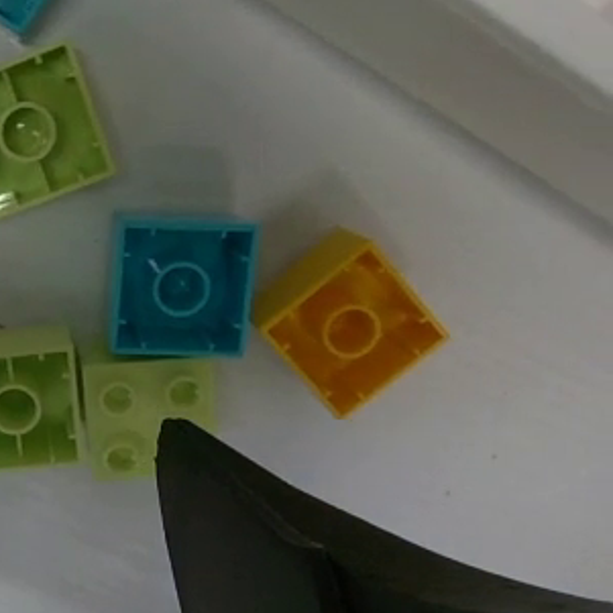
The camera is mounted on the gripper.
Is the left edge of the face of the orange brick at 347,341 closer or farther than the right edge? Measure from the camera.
Closer

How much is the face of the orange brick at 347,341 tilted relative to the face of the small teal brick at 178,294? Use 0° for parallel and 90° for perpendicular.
4°

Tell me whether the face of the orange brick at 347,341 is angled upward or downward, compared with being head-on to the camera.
Down

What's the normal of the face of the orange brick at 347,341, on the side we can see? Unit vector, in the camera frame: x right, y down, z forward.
(0.29, 0.14, -0.95)

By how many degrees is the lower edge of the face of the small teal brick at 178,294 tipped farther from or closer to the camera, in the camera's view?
Farther by 11°

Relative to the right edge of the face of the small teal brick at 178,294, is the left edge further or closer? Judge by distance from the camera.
Closer

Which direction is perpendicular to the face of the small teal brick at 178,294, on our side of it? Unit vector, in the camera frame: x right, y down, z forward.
(0.30, 0.21, -0.93)

